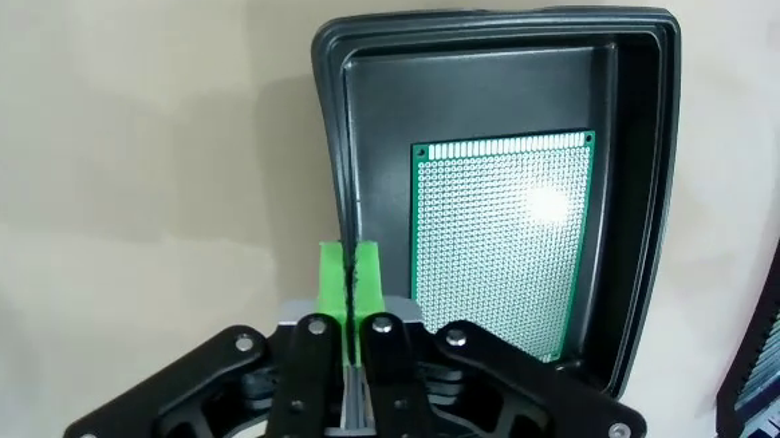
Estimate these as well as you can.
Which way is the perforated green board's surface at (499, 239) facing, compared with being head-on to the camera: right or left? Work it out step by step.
Normal (right, down, forward): (0.19, 0.44, -0.88)
Result: right

